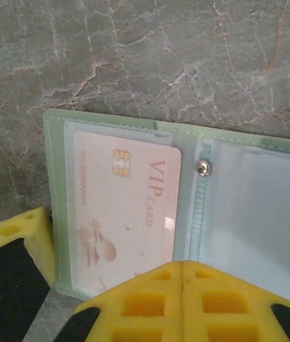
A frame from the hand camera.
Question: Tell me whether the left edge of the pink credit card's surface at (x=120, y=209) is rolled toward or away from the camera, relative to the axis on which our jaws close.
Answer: away from the camera

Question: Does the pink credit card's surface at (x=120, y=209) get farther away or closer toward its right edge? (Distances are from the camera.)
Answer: closer

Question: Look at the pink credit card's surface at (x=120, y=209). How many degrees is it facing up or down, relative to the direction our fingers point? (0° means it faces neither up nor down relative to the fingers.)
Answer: up by 12 degrees

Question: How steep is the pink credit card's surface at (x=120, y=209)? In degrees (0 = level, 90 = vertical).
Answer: 1 degree

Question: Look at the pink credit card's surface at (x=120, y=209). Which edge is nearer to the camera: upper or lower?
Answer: the upper edge

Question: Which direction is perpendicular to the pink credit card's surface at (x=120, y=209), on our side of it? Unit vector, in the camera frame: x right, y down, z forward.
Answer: [-0.52, 0.22, -0.83]

